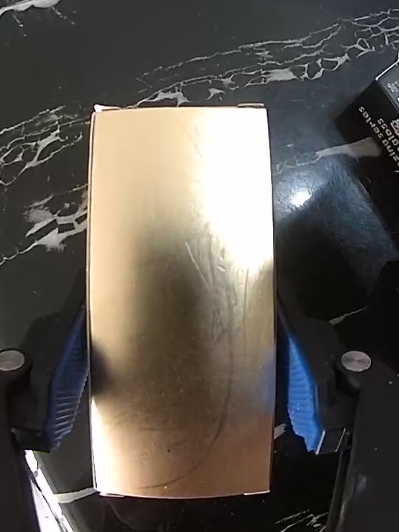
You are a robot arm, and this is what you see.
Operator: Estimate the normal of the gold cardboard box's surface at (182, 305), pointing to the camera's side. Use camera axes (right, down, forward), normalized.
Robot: x=0.06, y=0.00, z=-1.00
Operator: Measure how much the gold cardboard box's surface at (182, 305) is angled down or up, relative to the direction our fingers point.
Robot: up by 28°
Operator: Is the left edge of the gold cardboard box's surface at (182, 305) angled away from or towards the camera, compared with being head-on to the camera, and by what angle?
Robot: towards by 1°
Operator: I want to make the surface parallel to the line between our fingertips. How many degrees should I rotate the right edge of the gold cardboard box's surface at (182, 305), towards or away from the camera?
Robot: 0°
